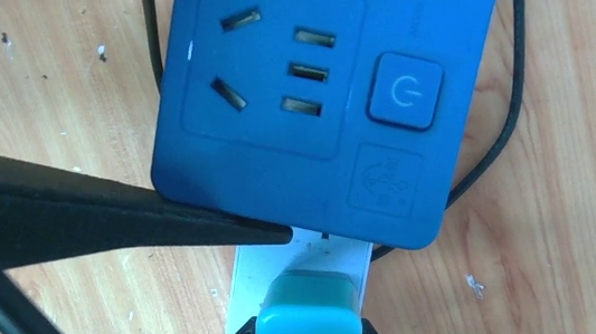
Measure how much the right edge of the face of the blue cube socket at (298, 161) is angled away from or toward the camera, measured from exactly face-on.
5° toward the camera
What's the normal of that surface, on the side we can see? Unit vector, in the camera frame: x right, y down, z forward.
(-0.09, 0.00, -1.00)
